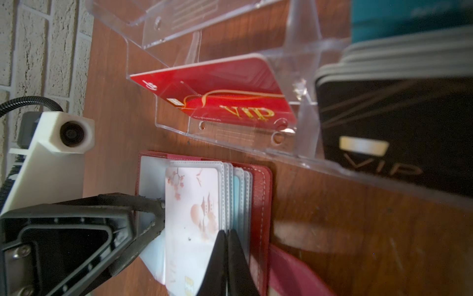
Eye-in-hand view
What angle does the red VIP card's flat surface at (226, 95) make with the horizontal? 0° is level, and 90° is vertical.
74°
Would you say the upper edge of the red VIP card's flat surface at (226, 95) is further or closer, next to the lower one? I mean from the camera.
closer
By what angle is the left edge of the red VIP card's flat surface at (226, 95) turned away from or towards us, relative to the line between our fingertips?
19° away
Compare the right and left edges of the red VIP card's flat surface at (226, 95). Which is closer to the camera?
right
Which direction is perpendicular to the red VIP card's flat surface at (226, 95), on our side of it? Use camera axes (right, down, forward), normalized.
(-0.32, 0.94, -0.15)
